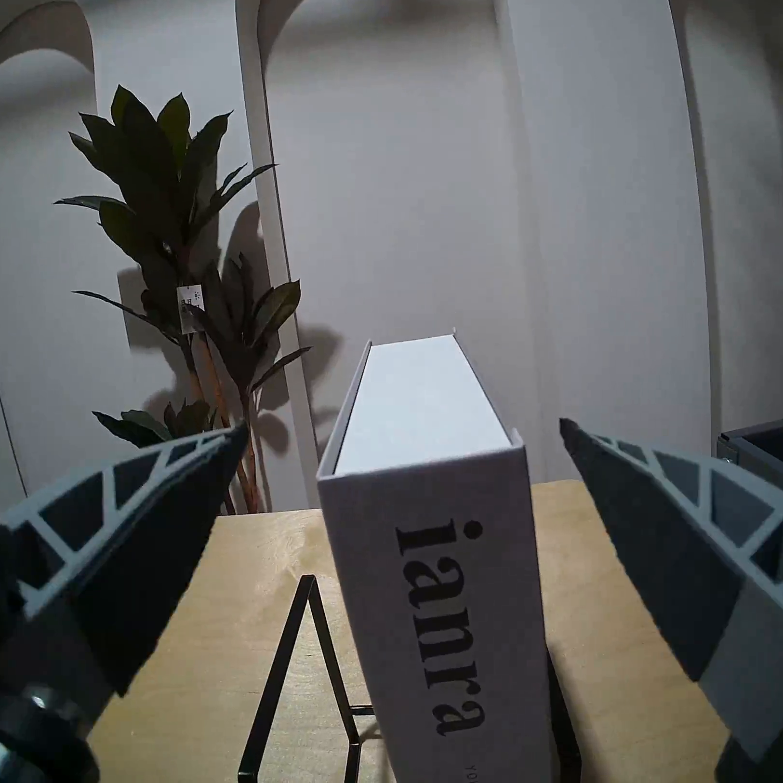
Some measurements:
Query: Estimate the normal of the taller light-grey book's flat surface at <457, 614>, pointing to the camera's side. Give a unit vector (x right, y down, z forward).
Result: x=-0.04, y=0.30, z=-0.95
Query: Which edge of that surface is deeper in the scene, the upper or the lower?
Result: Lower
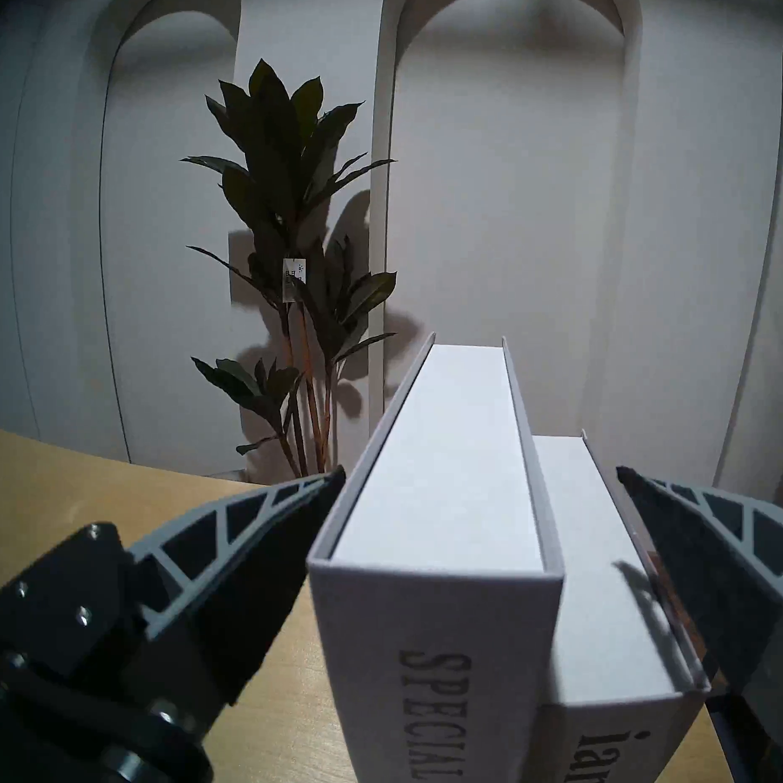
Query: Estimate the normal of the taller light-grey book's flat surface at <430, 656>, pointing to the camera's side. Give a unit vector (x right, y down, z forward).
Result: x=-0.21, y=0.34, z=-0.92
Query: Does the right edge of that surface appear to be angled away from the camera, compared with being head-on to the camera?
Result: Nope
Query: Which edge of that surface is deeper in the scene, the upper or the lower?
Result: Lower
